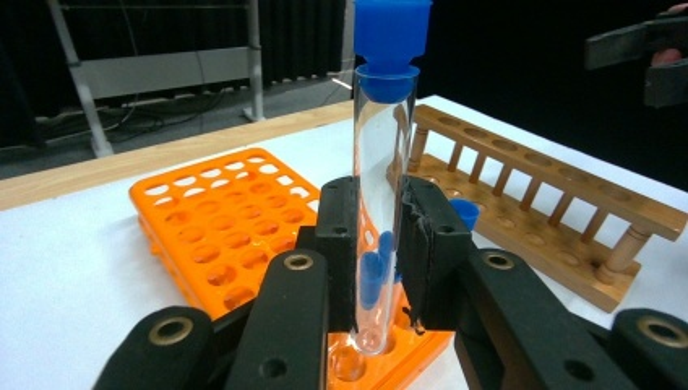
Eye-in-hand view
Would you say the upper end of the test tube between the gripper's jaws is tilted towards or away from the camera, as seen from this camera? towards the camera
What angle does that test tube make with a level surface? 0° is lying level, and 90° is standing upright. 83 deg
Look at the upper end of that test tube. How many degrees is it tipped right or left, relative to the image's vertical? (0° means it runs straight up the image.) 2 deg right
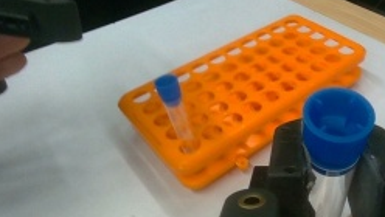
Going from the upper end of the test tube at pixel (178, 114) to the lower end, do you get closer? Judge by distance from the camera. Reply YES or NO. NO
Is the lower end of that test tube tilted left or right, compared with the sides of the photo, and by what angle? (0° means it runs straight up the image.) 21 deg right
